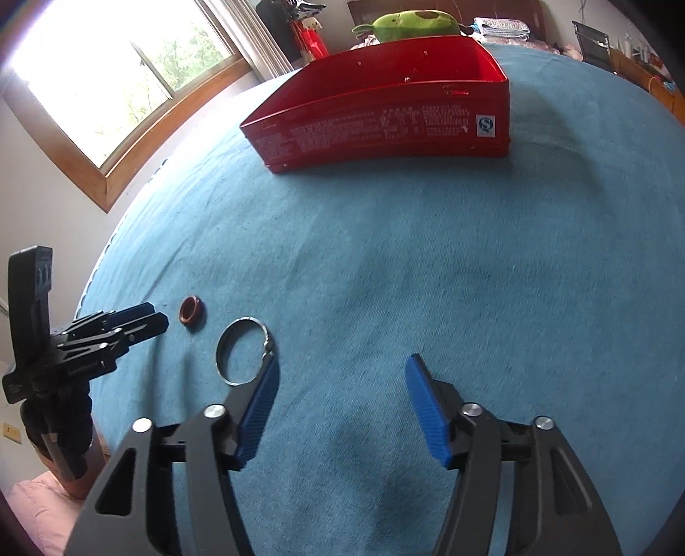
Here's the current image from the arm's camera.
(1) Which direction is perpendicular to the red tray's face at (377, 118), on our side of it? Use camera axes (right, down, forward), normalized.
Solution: x=-0.27, y=0.86, z=-0.43
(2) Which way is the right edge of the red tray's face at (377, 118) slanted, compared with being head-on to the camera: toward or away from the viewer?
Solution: Toward
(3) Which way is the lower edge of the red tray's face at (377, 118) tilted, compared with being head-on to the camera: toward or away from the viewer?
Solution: Away
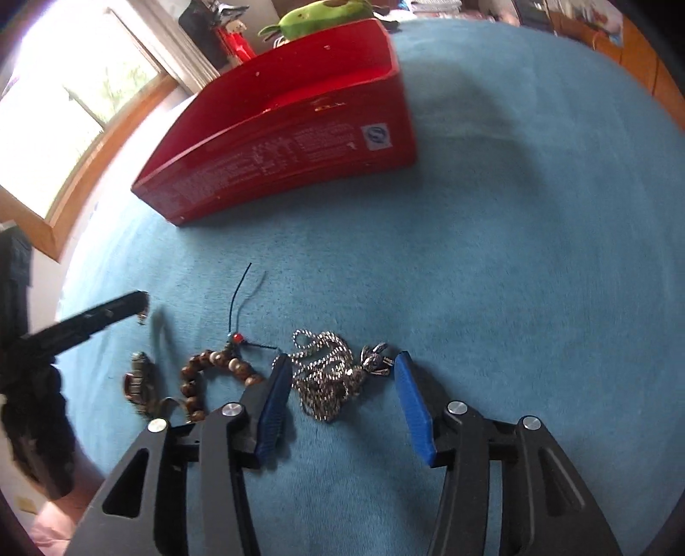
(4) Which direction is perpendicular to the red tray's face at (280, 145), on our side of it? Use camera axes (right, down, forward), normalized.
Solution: x=-0.06, y=0.90, z=-0.44
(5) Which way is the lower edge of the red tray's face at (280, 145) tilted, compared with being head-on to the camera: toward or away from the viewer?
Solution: Away
